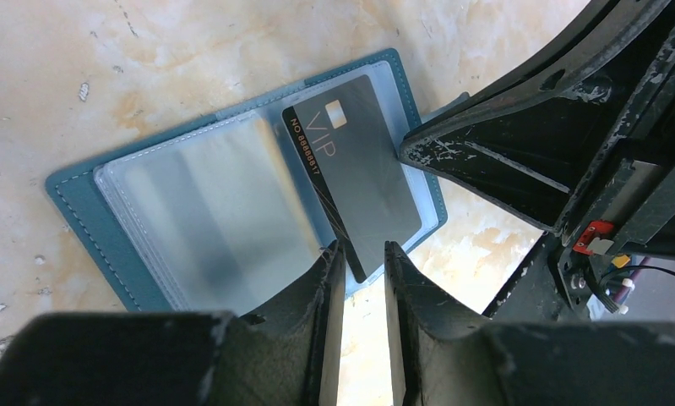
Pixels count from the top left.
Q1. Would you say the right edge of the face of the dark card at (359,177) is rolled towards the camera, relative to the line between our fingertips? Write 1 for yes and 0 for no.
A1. 0

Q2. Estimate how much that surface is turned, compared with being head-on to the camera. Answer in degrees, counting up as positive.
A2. 4

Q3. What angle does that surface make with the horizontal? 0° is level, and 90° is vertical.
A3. 5°

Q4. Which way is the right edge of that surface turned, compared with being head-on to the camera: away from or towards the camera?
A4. away

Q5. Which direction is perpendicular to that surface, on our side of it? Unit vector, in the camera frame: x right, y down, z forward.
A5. (0.57, 0.01, -0.82)

